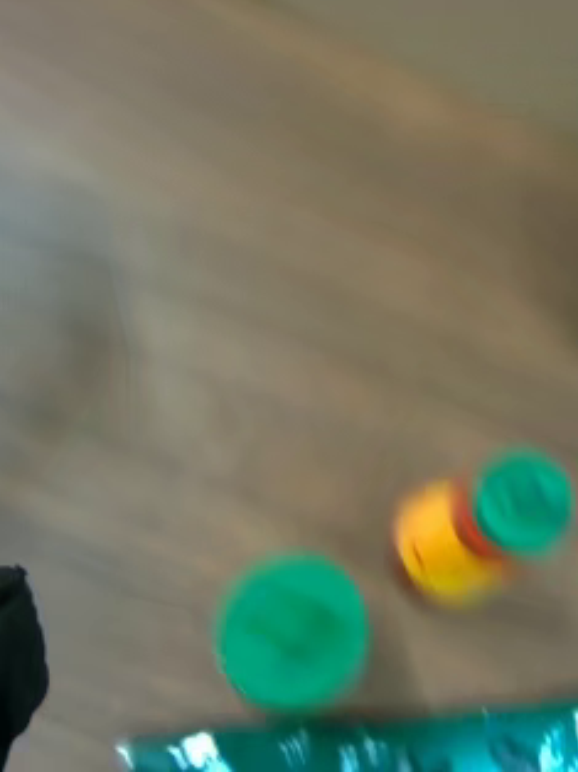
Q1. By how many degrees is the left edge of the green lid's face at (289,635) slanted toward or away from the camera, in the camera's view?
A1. Toward by 4°

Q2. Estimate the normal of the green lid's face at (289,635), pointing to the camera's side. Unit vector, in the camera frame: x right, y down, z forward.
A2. [0.07, -0.34, -0.94]

